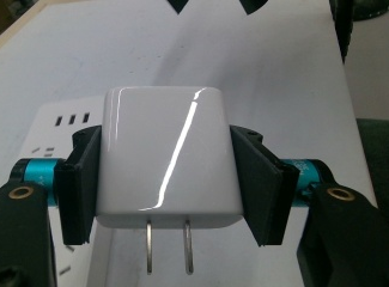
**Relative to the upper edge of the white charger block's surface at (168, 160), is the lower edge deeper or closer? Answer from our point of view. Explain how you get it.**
Normal (right, down, forward): x=0.16, y=-0.43, z=-0.89
Result: closer

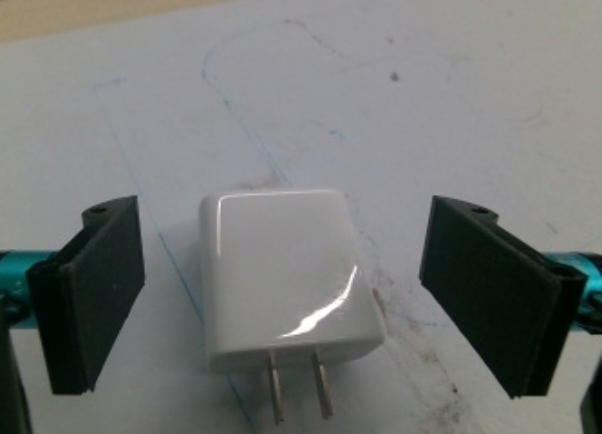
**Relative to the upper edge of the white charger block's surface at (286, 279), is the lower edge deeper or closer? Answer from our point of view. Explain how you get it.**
Normal (right, down, forward): x=0.20, y=-0.55, z=-0.81
Result: closer

